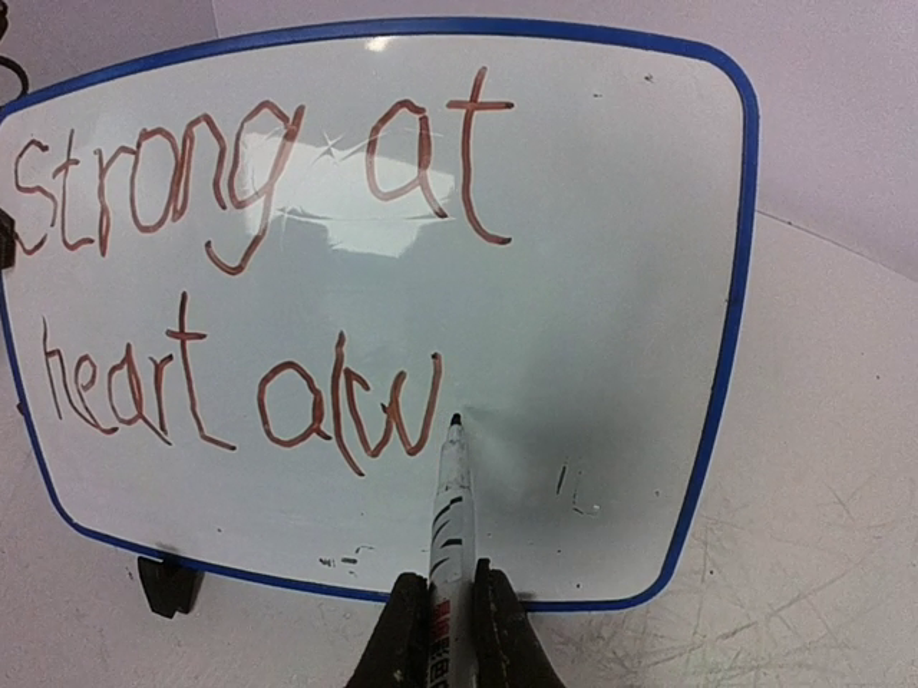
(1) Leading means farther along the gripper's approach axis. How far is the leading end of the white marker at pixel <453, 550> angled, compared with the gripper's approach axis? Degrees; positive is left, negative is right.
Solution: -2
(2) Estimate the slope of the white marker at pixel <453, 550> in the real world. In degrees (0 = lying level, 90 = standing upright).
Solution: 28°
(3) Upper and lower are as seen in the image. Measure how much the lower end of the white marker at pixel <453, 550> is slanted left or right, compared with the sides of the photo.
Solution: Left by 1°
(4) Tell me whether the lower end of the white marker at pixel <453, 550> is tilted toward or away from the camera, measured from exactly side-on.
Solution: Toward the camera
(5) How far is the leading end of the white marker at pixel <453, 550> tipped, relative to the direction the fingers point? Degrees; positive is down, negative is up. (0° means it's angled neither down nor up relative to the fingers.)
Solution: 5
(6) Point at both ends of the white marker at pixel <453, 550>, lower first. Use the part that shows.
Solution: <449, 687> and <456, 413>
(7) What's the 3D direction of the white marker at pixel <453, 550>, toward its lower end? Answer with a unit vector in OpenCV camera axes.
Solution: (0.00, 0.35, -0.94)
